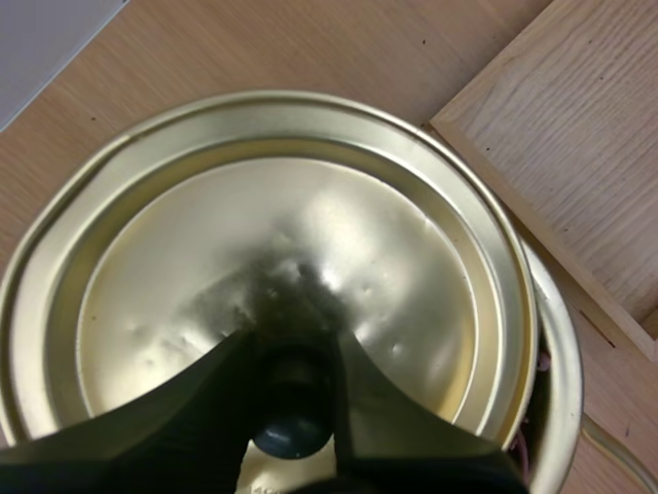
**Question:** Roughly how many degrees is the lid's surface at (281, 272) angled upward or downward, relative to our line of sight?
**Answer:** Down by 8°.

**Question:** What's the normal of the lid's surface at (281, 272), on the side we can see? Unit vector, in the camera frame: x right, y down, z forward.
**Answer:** [0.04, 0.08, -1.00]

